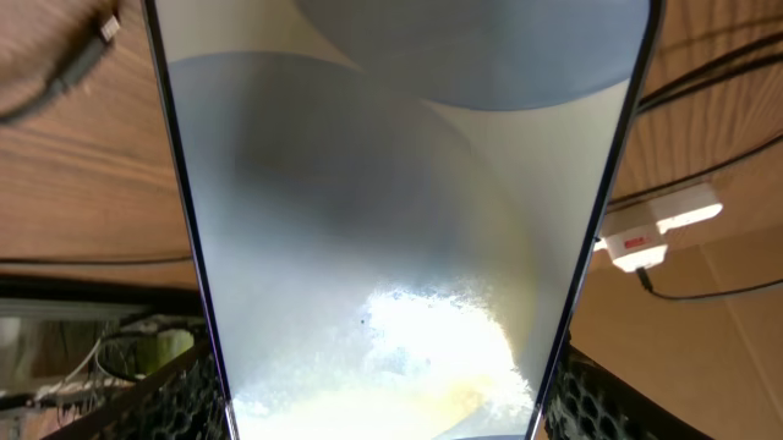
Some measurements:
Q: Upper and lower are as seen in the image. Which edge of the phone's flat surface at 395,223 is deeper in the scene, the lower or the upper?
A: Lower
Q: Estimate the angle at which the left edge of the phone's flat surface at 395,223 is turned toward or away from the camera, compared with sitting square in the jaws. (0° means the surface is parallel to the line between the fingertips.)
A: 0°
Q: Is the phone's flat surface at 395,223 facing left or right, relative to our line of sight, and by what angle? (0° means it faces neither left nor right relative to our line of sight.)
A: 1° right
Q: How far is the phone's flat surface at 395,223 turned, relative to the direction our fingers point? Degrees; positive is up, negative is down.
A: 2
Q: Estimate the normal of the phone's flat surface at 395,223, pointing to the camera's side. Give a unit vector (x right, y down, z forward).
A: [0.00, 0.41, -0.91]
